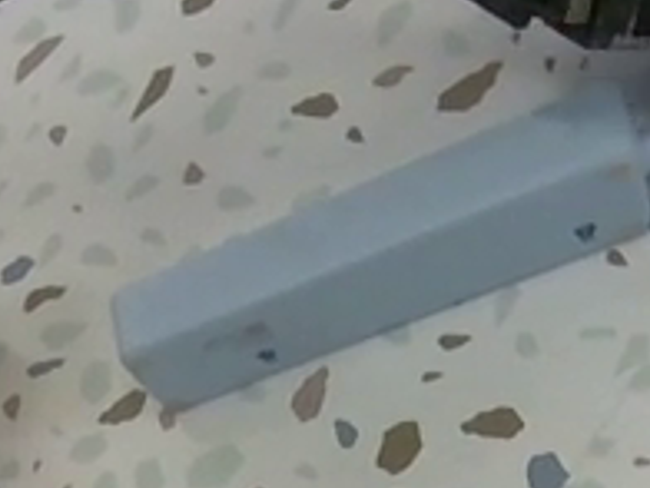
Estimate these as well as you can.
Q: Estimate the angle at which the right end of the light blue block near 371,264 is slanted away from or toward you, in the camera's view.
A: 10 deg toward me
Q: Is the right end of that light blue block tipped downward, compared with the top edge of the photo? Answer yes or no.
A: No
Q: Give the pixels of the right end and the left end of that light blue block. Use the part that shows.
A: 642,154 and 126,365
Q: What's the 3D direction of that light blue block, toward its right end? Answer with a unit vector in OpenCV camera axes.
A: (0.91, -0.36, -0.20)
